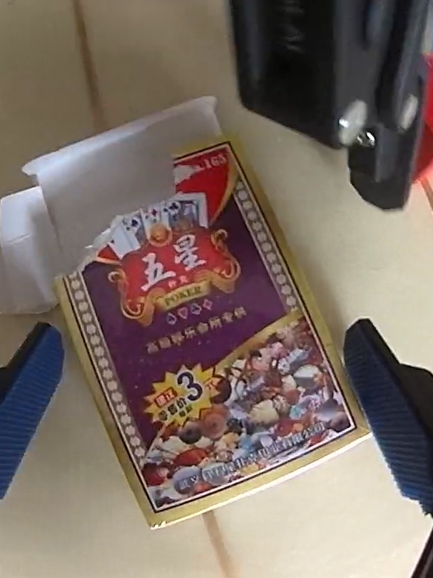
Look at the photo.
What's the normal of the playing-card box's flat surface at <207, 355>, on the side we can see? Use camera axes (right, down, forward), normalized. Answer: x=-0.01, y=-0.12, z=-0.99
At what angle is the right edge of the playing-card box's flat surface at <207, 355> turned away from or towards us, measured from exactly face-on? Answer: 2° towards us
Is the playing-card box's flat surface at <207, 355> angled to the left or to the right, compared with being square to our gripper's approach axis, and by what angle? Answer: 3° to the left
